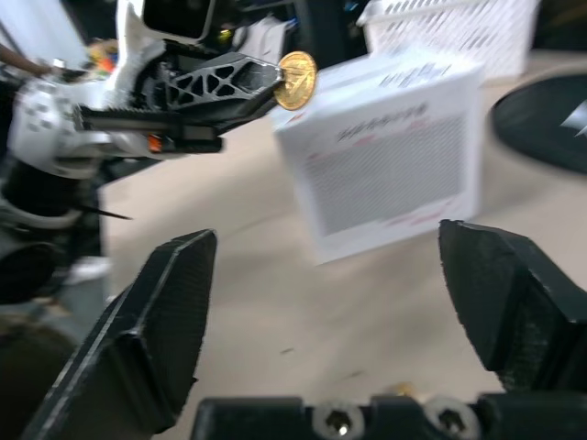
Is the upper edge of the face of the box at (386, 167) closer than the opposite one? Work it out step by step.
Normal (right, down, forward): [0.06, 0.47, -0.88]
Result: Yep.

